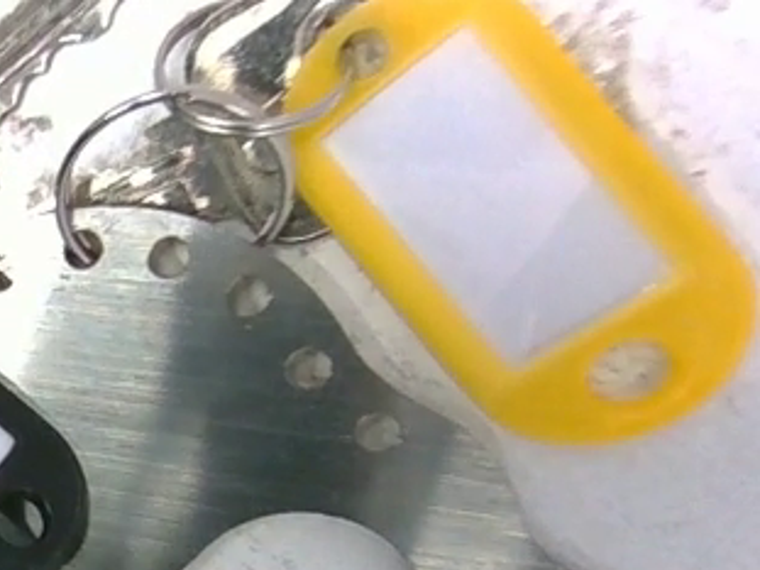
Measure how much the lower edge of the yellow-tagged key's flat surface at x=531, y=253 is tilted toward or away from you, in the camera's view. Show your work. Normal (right, down, forward): [0.02, 0.09, -1.00]
Result: away by 4 degrees
